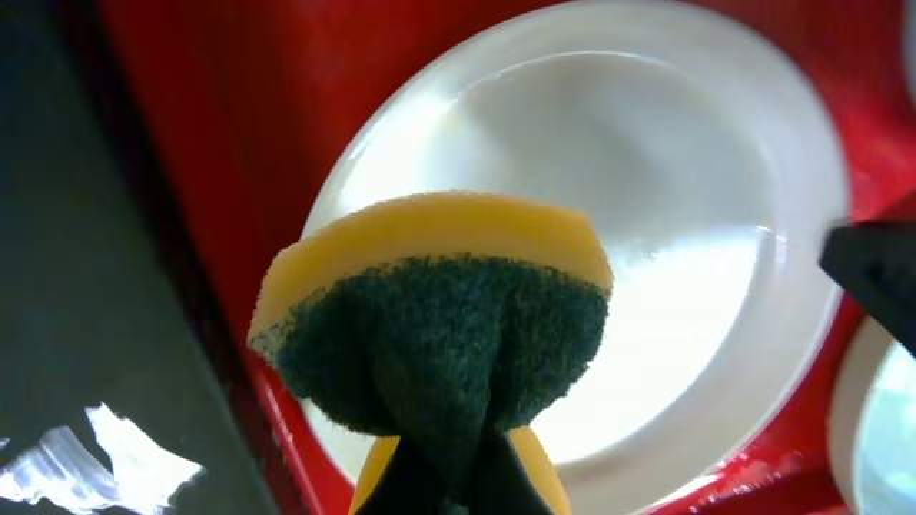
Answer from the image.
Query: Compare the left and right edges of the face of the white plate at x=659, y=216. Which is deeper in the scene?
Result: The right edge.
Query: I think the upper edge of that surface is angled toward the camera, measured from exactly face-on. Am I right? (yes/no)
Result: Yes.
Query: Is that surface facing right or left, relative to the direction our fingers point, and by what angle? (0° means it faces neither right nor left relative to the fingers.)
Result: 12° right.
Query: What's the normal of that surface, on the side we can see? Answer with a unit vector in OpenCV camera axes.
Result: [0.20, 0.32, -0.93]
